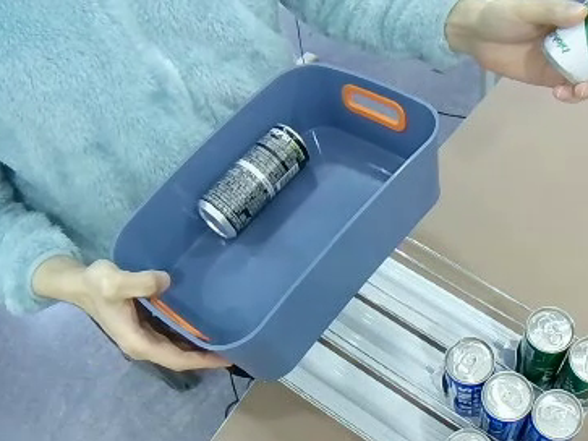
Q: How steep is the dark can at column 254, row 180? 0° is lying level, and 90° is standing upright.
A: 1°.
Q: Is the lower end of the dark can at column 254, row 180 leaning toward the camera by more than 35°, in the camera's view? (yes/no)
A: No.
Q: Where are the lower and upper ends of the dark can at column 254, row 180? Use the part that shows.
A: column 210, row 226 and column 298, row 135
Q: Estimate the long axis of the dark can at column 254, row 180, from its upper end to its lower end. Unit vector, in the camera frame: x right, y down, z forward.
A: x=-0.65, y=0.71, z=-0.27
